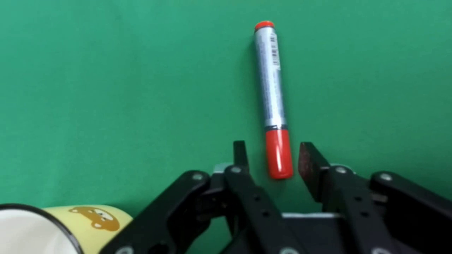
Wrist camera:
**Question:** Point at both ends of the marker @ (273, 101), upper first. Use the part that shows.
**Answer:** (264, 21) and (281, 178)

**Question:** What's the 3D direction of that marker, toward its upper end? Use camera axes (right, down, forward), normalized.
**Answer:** [-0.07, -0.98, 0.17]

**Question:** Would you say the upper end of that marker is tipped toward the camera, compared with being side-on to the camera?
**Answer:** no

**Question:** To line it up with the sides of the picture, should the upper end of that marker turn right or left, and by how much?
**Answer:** turn it 6° right

